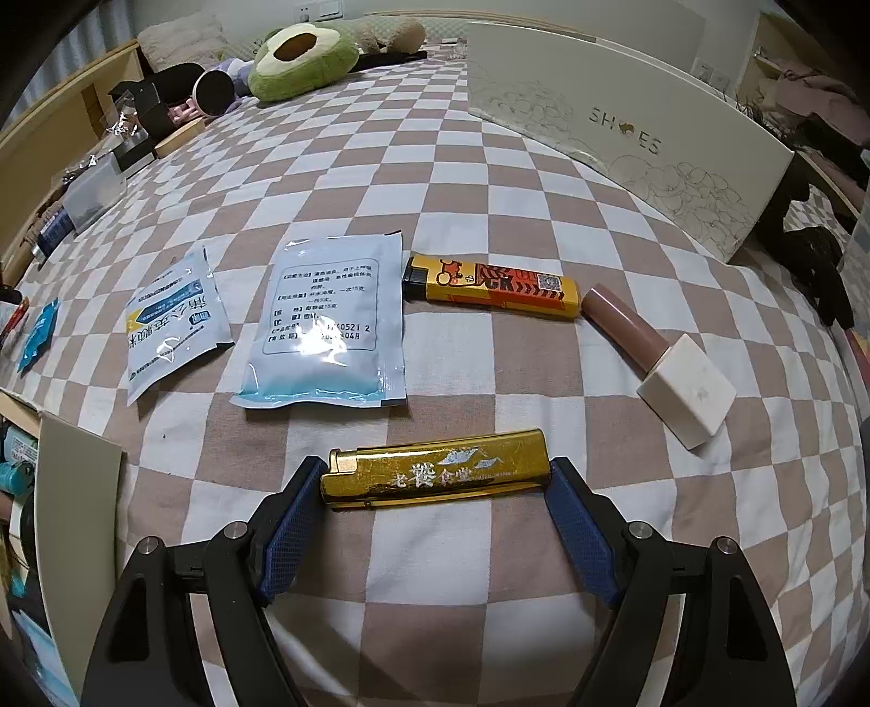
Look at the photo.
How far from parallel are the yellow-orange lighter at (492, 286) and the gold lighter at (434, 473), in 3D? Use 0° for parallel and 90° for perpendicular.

16 degrees

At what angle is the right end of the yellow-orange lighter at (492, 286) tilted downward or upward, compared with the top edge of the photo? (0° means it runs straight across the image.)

downward by 9 degrees

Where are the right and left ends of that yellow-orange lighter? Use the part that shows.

(580, 302) and (403, 274)

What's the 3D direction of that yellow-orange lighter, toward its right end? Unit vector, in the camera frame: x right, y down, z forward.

(0.99, 0.14, -0.06)

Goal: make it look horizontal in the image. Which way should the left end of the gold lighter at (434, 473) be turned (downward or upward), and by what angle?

turn it upward by 7 degrees

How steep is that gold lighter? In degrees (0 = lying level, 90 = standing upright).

2 degrees

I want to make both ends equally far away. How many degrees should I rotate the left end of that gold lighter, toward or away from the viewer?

0 degrees

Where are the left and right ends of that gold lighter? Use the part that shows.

(320, 484) and (547, 455)

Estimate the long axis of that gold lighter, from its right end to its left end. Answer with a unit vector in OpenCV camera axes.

(-0.99, 0.12, -0.05)

